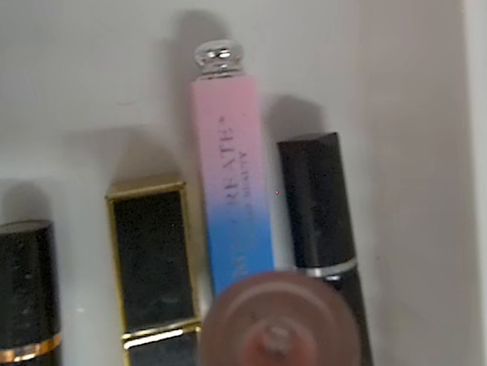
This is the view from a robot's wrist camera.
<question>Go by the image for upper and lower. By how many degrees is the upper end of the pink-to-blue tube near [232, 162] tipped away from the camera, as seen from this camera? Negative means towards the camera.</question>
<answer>-4</answer>
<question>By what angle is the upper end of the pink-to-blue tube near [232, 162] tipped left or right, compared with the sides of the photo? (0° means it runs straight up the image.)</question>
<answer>7° left</answer>
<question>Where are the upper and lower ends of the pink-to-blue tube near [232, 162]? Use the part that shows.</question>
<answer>[217, 40] and [248, 291]</answer>
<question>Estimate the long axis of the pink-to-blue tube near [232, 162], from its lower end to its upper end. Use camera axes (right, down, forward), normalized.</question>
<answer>[-0.14, -0.99, -0.10]</answer>
